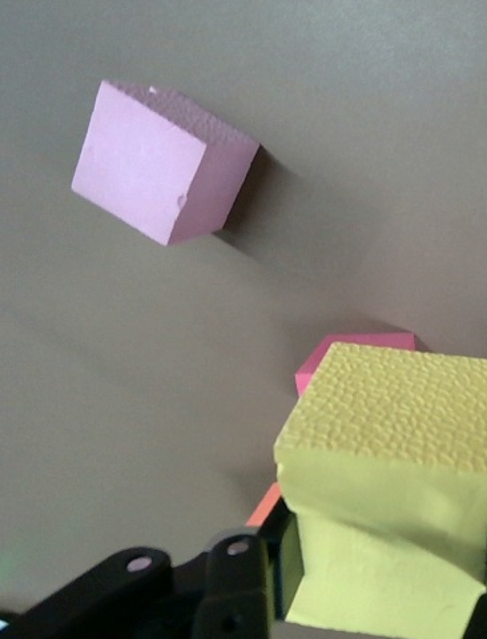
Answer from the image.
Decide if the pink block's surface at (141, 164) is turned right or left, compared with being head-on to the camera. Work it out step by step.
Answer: Normal (right, down, forward): [-0.45, 0.33, -0.83]
Result: left
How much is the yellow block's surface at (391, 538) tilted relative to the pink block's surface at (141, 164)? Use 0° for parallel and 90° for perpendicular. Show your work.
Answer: Normal (right, down, forward): [-0.40, 0.38, -0.83]
Other normal: [-0.45, 0.33, -0.83]
Result: 4°
